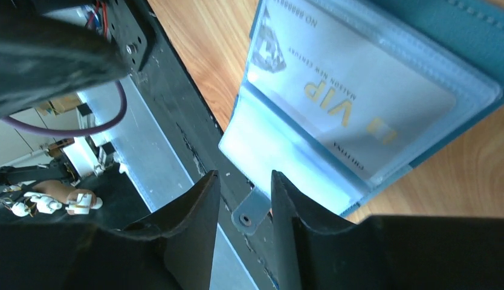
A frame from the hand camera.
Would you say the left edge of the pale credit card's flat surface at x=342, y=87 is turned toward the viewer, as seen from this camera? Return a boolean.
false
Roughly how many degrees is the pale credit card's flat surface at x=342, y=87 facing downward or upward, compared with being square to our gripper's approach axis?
upward by 10 degrees
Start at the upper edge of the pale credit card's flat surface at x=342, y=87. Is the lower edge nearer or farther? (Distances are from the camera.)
farther
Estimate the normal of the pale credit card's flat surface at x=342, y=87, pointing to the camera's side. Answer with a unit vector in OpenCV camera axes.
[-0.69, 0.47, -0.55]
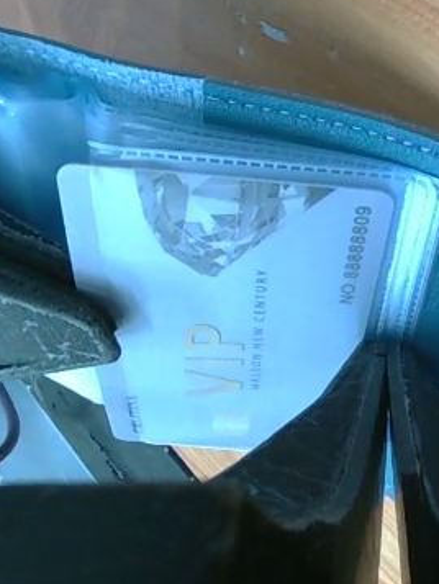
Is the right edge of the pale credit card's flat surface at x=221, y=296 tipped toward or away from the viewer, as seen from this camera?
toward the viewer
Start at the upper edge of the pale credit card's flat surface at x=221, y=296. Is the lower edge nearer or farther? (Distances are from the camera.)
farther
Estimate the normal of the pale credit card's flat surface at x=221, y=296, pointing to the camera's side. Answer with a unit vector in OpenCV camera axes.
[-0.15, 0.62, -0.77]
